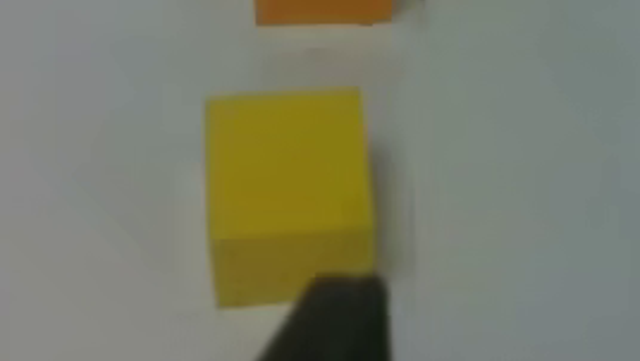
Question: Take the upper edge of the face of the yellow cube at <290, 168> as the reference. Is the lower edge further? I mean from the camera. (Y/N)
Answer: N

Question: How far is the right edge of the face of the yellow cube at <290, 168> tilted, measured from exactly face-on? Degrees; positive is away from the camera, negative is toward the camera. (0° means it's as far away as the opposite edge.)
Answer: 0

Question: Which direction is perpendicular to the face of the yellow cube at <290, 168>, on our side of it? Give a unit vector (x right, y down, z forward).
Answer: [0.02, -0.44, -0.90]

